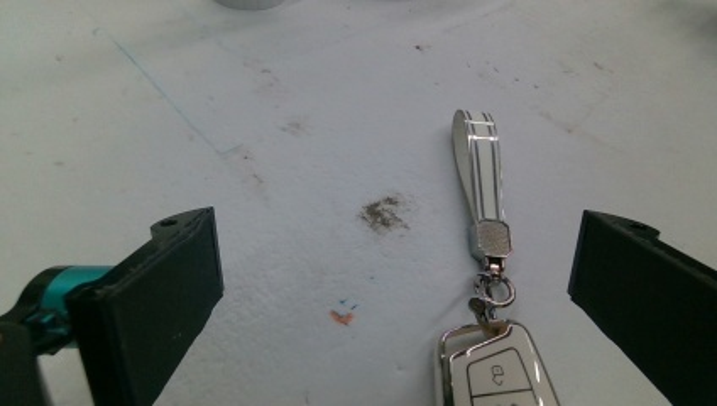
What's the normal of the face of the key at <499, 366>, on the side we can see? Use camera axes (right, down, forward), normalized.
(0.01, -0.63, -0.78)

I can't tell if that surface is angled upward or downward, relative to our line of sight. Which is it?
Up

